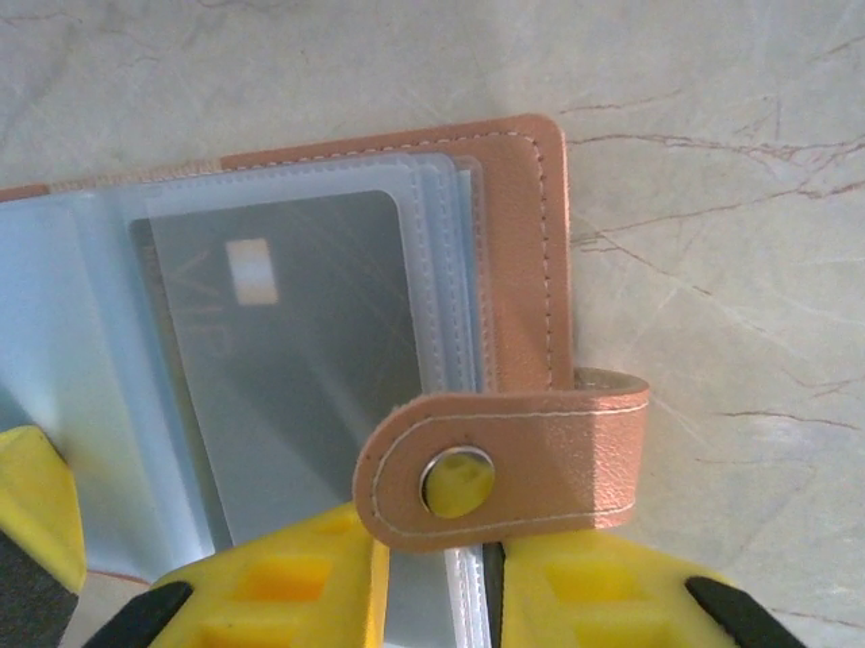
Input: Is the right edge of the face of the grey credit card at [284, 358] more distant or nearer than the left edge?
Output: Nearer.
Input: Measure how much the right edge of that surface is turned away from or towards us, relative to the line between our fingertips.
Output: 19° towards us.
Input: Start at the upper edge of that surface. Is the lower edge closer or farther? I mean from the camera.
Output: Farther.
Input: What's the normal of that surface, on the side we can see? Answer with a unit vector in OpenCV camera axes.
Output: [-0.32, 0.33, -0.89]
